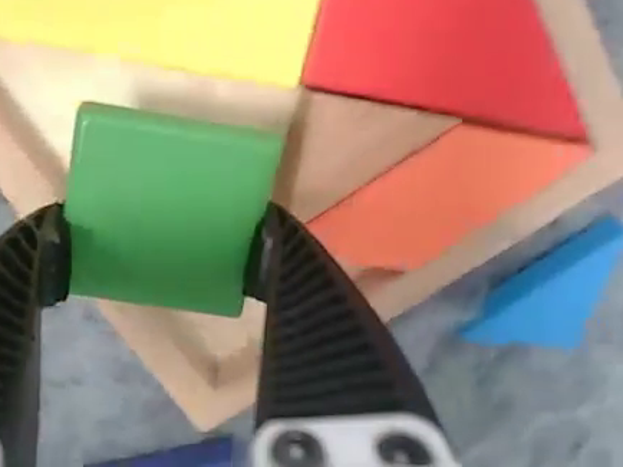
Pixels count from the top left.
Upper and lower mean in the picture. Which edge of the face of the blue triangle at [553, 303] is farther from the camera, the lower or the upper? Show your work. Normal (right, down, forward): [0.31, 0.44, -0.84]
Result: Lower.
